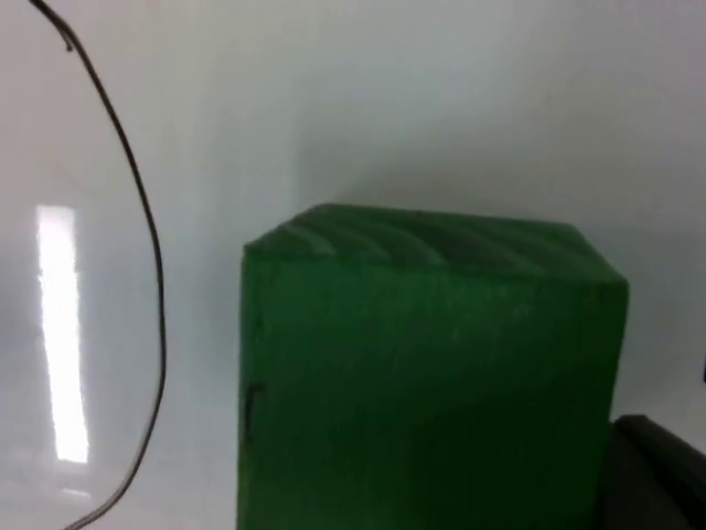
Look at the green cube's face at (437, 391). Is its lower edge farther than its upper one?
Yes
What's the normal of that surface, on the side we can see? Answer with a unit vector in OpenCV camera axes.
x=-0.20, y=0.18, z=-0.96
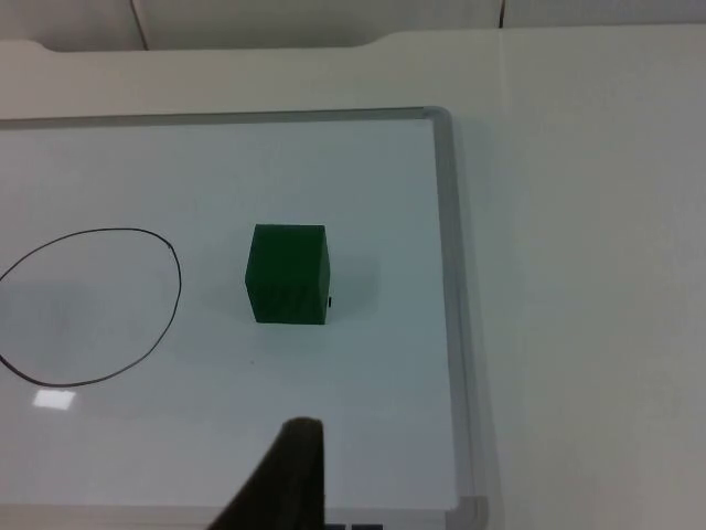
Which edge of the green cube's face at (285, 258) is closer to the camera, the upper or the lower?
Lower
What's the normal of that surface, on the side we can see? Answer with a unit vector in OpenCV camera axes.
x=-0.06, y=-0.64, z=-0.77
